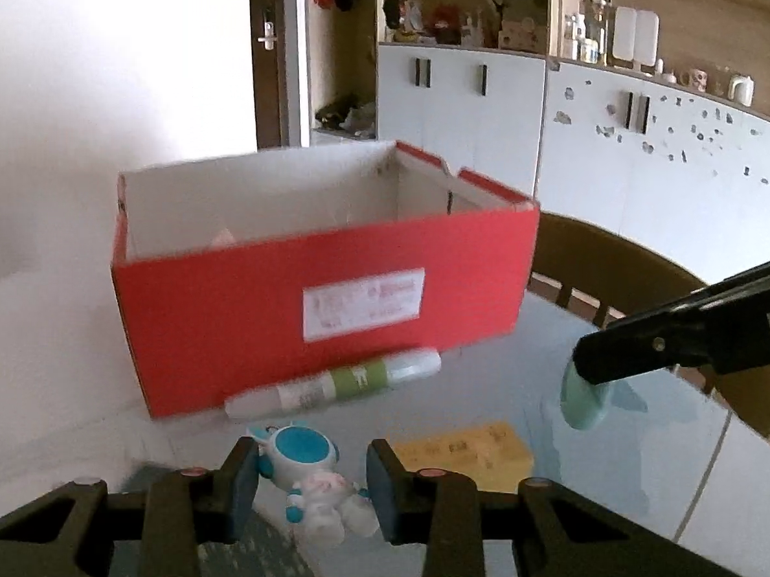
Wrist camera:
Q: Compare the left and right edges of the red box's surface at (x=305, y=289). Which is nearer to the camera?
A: The left edge
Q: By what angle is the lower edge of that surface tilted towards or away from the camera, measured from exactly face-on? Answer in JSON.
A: {"direction": "away", "degrees": 32}
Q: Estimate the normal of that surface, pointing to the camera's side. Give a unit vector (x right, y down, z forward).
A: (0.45, 0.50, -0.74)
